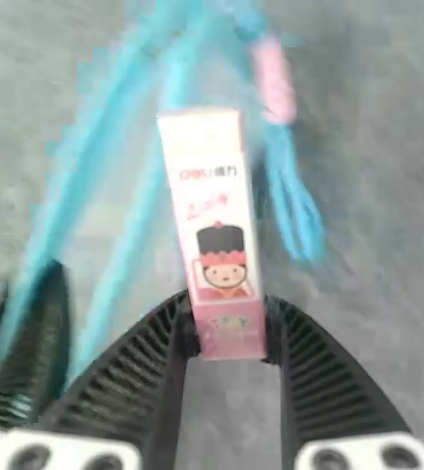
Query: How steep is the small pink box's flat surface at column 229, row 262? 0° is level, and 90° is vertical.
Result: 18 degrees
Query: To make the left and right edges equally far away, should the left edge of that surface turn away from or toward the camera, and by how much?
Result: turn it 9 degrees toward the camera
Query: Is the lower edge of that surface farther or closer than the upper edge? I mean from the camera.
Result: farther
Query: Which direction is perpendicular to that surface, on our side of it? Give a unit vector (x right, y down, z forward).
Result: x=-0.19, y=0.28, z=-0.94
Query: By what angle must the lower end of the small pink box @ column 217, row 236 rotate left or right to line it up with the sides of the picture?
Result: turn it 9 degrees left
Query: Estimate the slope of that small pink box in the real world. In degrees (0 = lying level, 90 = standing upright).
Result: 20 degrees
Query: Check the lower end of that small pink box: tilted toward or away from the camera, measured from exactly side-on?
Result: away
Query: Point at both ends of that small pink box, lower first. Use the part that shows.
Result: column 236, row 363 and column 197, row 107
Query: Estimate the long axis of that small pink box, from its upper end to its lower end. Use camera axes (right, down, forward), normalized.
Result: x=0.15, y=0.95, z=0.28
